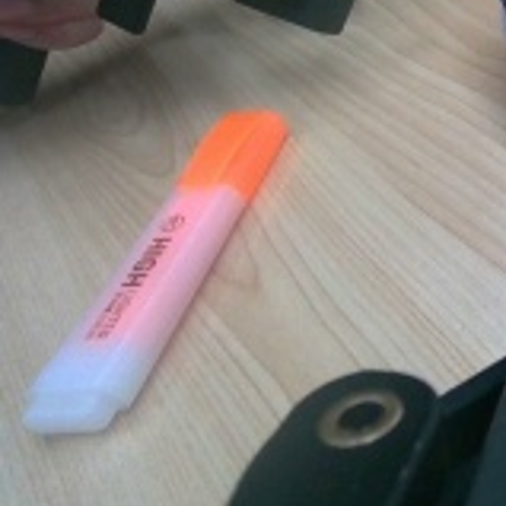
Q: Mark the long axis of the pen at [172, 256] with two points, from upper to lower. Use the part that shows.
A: [260, 107] and [62, 436]
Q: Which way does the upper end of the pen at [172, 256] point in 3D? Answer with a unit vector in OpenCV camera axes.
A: (0.31, -0.79, 0.52)
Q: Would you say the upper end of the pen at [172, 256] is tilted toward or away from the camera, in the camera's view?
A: Away
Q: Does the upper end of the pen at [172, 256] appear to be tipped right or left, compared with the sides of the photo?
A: Right
